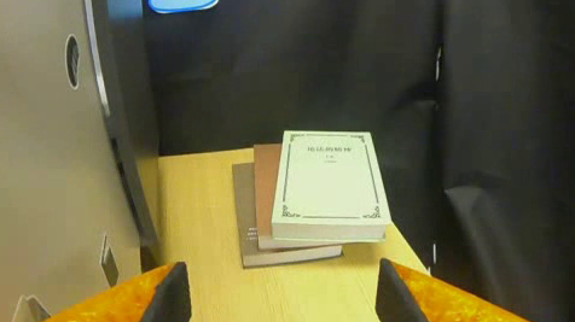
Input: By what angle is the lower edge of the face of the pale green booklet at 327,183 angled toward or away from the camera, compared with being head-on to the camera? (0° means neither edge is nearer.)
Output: toward by 47 degrees
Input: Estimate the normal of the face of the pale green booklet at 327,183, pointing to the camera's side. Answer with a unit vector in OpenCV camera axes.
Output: (-0.08, -0.77, -0.63)
